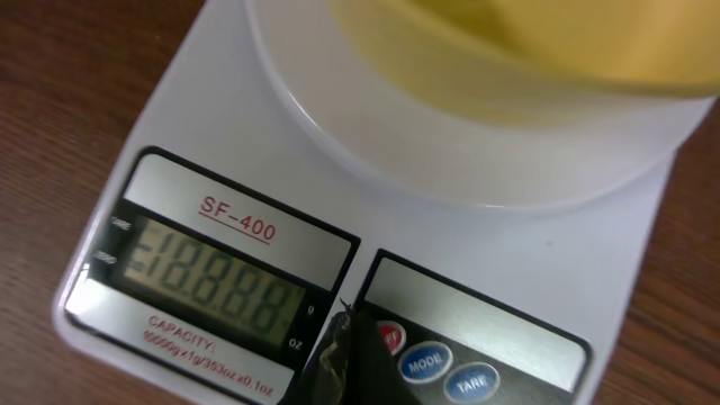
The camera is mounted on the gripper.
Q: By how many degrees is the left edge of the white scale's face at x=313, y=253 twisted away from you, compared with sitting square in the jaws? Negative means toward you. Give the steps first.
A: Normal (right, down, forward): [0.01, -0.06, -1.00]
Line between the fingertips: [1.00, 0.01, 0.00]
Result: -1
